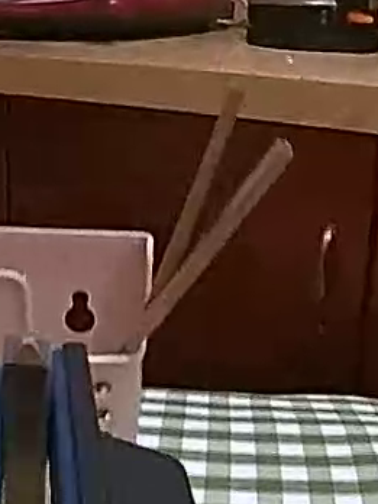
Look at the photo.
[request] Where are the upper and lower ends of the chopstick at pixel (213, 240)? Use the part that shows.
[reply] (290, 142) and (135, 337)
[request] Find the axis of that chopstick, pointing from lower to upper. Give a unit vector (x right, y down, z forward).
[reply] x=0.49, y=-0.63, z=-0.60
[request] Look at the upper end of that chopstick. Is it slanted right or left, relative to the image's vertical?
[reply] Right.
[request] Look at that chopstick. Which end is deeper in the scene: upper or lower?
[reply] Lower.
